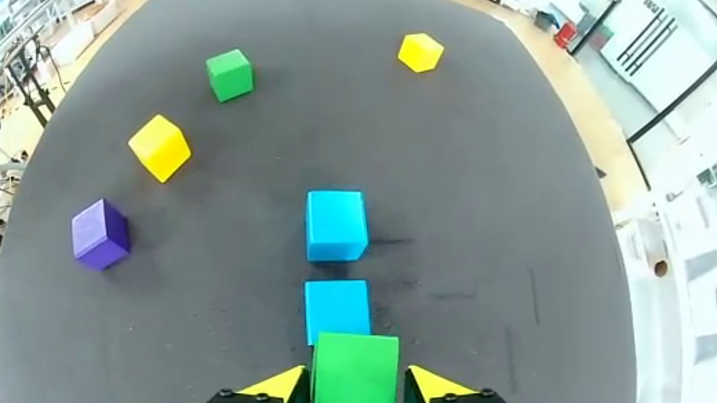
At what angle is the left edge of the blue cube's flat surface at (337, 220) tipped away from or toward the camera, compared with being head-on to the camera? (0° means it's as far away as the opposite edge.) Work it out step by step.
Normal (right, down, forward): [0.19, -0.44, -0.88]
Result: 8° toward

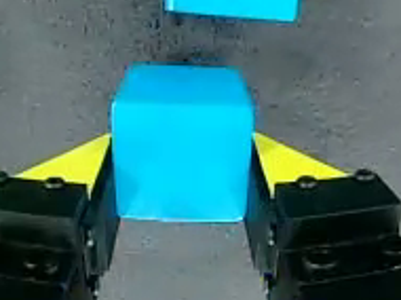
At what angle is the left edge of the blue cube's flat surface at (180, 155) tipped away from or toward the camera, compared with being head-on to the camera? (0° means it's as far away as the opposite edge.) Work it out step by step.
Normal (right, down, forward): [0.07, 0.39, -0.92]
Result: 2° toward

